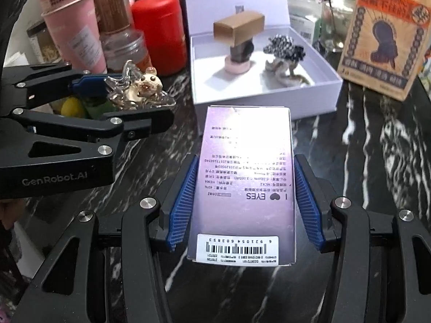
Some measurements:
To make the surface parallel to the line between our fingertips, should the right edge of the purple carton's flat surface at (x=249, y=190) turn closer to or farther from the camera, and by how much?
turn it farther from the camera by 1°

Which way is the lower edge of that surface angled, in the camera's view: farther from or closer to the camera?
closer

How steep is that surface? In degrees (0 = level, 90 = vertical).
12°

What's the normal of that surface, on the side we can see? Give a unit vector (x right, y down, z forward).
(-0.14, -0.38, -0.92)

